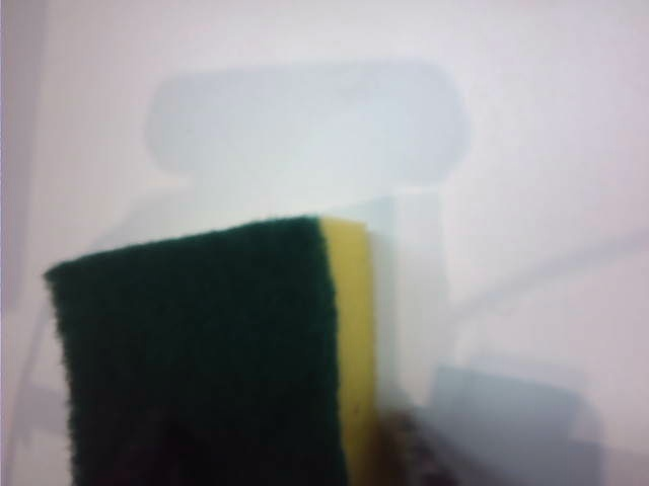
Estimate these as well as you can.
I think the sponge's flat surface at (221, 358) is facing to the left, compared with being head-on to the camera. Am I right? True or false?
true
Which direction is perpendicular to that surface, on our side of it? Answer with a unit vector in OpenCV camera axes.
x=-0.37, y=0.00, z=-0.93
